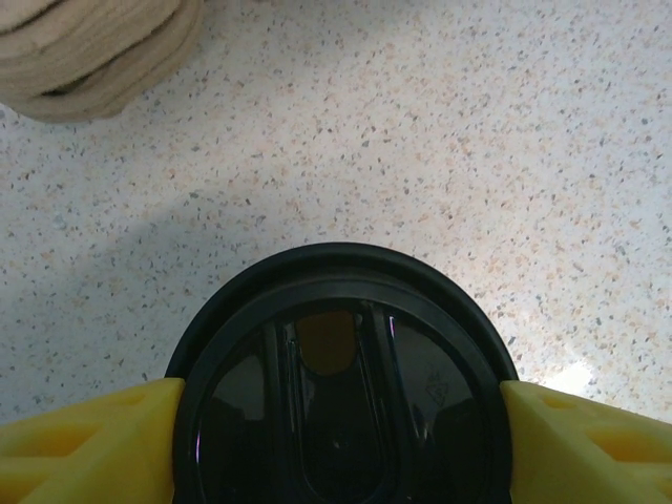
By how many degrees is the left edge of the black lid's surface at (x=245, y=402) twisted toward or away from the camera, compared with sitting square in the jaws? 4° toward.
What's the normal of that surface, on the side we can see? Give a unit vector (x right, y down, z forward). x=0.06, y=-0.15, z=-0.99
